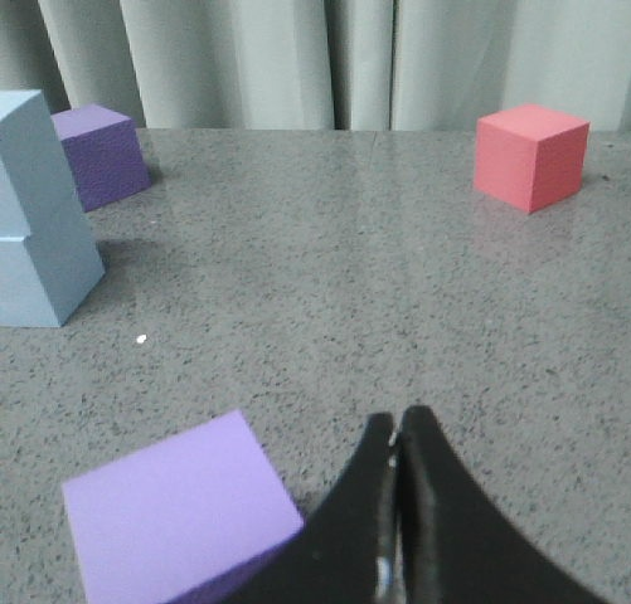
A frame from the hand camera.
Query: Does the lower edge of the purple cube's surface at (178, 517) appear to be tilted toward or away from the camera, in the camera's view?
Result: toward
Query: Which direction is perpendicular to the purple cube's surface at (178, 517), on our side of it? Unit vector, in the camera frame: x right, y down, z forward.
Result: x=-0.08, y=-0.81, z=-0.58
